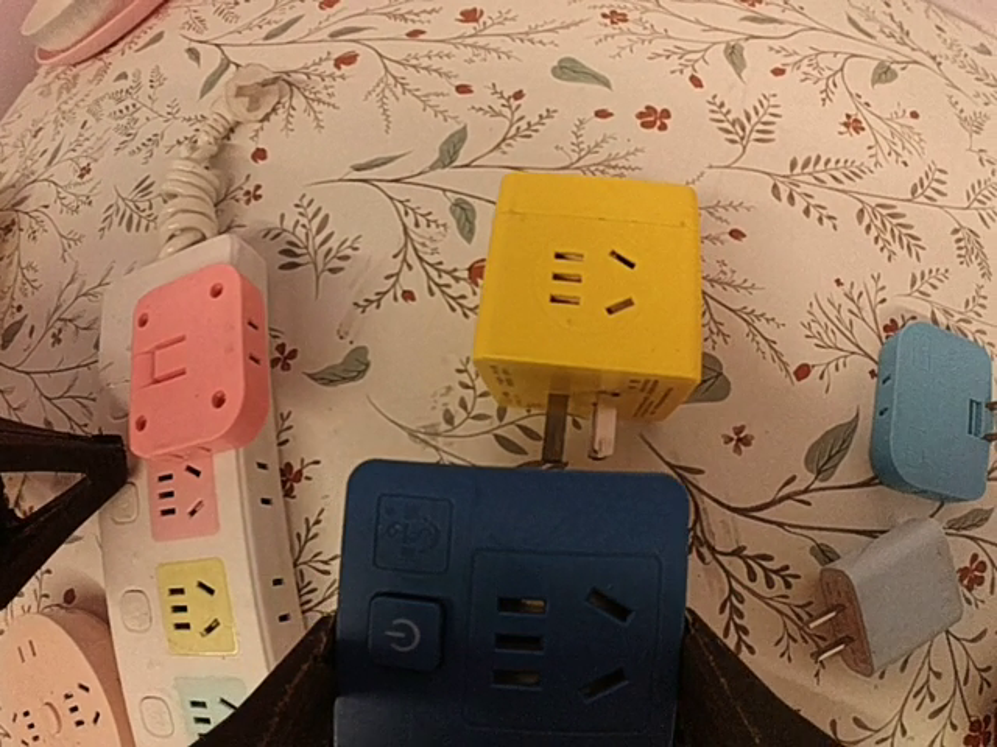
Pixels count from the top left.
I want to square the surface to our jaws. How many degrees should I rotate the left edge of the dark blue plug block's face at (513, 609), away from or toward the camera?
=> turn it toward the camera by 4°
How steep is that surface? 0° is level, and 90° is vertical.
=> 2°
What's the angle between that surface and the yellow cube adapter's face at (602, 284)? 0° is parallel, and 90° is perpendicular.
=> 3°
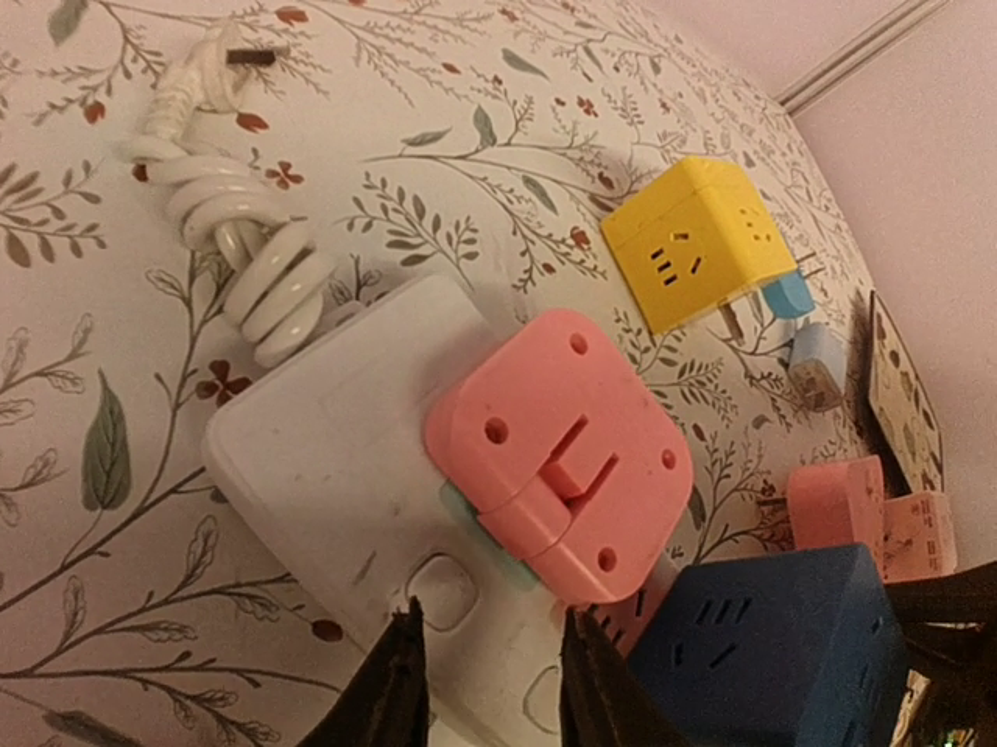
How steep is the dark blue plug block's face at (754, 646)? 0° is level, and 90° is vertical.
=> 87°
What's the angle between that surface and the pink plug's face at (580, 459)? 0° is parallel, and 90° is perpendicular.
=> 87°
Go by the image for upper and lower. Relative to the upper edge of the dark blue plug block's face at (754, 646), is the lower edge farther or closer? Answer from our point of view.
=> closer
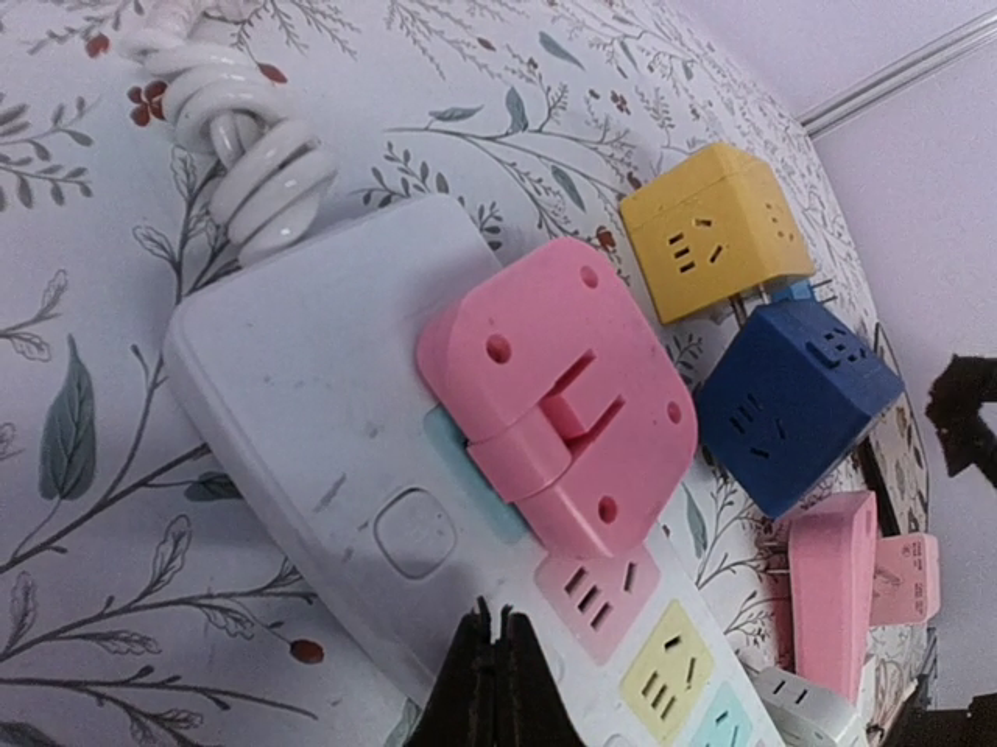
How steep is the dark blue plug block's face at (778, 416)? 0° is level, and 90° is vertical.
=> 88°
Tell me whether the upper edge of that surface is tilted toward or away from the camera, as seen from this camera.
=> toward the camera
